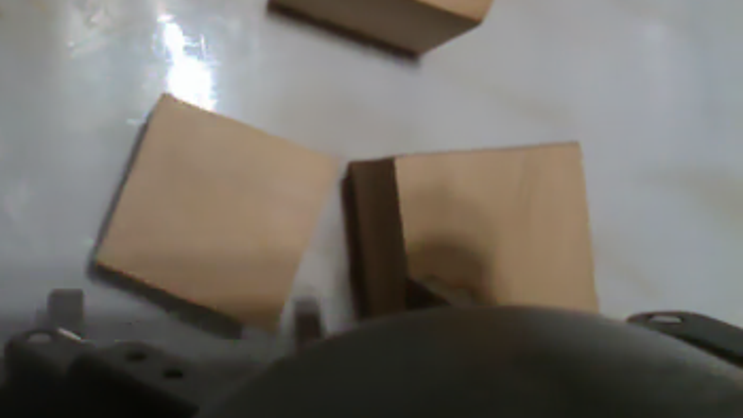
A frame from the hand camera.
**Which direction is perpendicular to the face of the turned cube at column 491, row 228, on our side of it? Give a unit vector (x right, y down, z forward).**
(0.25, 0.01, -0.97)

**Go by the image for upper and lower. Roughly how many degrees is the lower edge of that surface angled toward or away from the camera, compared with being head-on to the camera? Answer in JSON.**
{"direction": "away", "degrees": 1}

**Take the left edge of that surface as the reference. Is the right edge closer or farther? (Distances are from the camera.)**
Farther.

